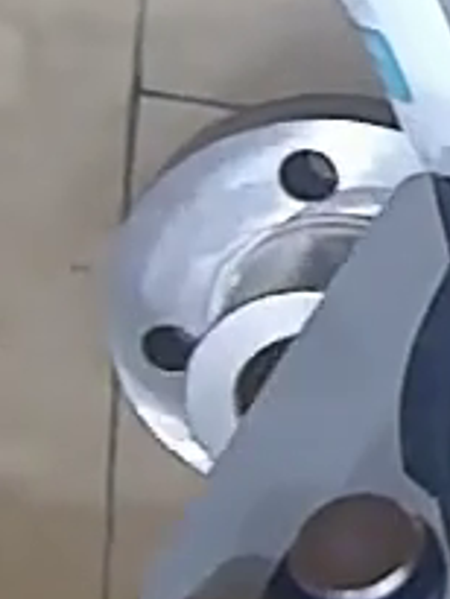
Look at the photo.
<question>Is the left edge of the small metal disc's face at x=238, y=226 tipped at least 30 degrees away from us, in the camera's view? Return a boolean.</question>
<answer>False</answer>
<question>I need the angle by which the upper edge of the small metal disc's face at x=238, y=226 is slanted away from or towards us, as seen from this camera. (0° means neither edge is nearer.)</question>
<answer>Towards by 15 degrees</answer>
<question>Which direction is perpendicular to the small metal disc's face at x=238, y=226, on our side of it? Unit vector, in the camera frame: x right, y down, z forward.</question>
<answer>(-0.26, 0.29, -0.92)</answer>
